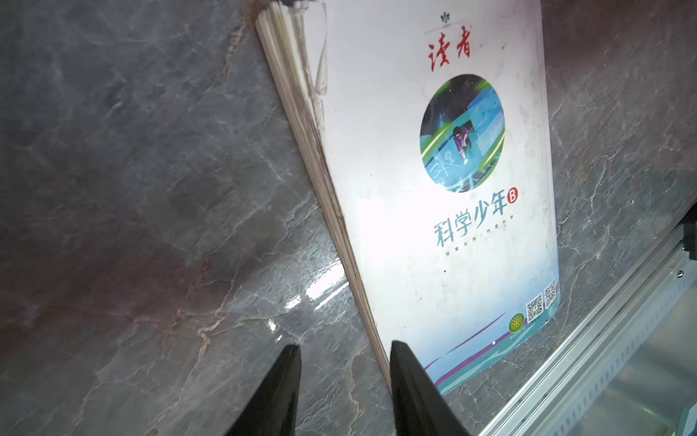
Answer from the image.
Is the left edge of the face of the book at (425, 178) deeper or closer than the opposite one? closer
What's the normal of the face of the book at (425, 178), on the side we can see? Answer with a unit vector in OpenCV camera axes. x=0.33, y=0.22, z=-0.92
